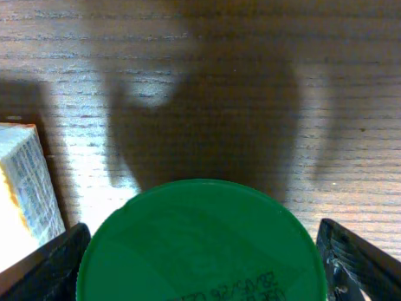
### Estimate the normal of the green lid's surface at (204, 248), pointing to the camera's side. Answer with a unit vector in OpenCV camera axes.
(0.04, -0.43, -0.90)

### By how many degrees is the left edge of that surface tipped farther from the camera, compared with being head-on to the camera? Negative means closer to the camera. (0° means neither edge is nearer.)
-3

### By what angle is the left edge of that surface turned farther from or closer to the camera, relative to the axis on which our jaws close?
closer to the camera by 2°

